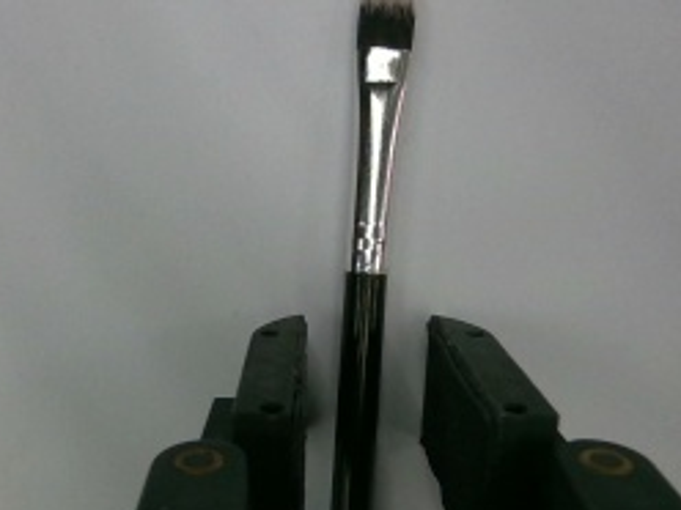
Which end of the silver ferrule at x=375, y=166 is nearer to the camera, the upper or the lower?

lower

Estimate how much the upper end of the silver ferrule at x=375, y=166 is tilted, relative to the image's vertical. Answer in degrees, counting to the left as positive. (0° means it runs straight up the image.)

-5

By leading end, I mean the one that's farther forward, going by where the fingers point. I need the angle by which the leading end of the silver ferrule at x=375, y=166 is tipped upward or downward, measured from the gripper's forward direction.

75 degrees up

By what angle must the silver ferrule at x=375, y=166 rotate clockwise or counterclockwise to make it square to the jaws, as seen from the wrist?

turn it 4 degrees CCW

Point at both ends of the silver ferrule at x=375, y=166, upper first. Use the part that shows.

x=384, y=48 and x=366, y=273

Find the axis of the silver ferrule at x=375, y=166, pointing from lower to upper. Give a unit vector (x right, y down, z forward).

[0.08, -0.99, 0.08]

